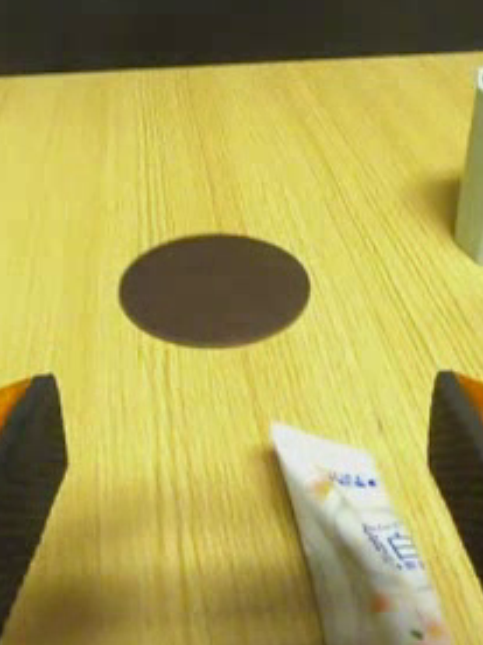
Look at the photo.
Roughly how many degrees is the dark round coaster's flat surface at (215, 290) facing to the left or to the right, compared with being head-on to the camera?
left by 4°
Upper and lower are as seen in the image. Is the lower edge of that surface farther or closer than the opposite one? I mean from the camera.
closer
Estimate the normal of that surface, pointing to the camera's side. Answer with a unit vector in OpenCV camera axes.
(-0.03, -0.73, -0.69)
